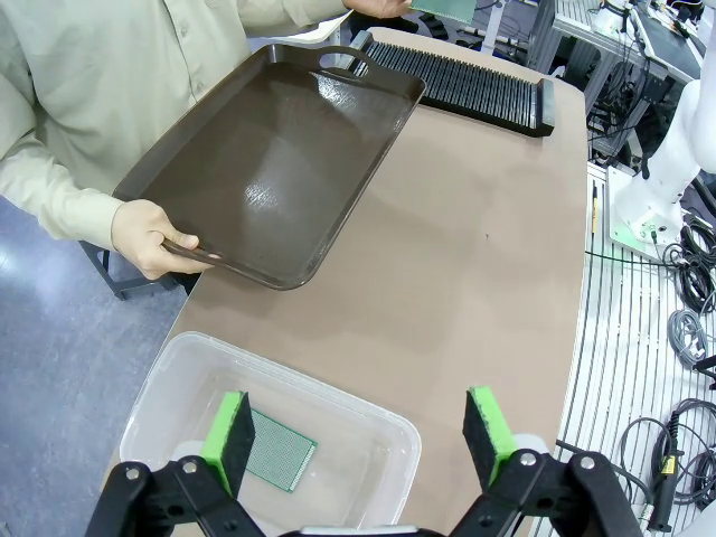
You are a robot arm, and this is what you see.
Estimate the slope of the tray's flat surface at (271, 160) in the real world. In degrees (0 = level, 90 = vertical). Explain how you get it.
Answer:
Normal (right, down, forward): x=0.01, y=-0.46, z=-0.89
Up: x=0.03, y=-0.45, z=-0.89
Result: 1°
